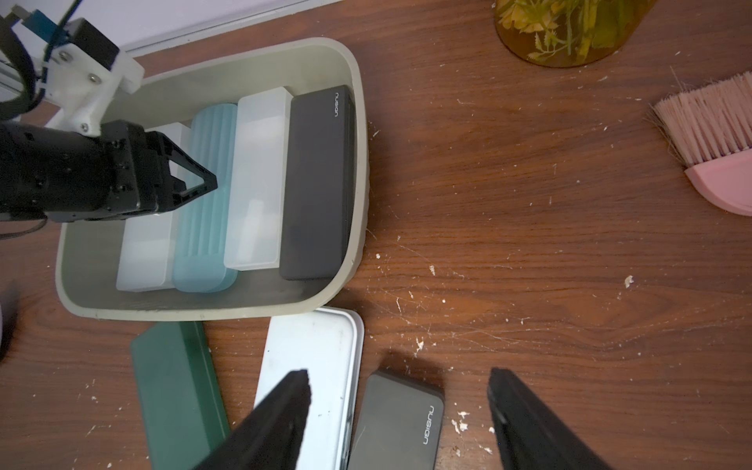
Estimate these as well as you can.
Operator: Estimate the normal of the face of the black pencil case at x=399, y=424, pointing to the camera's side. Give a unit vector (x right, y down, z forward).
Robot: (-0.24, -0.21, -0.95)
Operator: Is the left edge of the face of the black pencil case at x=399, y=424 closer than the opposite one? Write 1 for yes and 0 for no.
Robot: 0
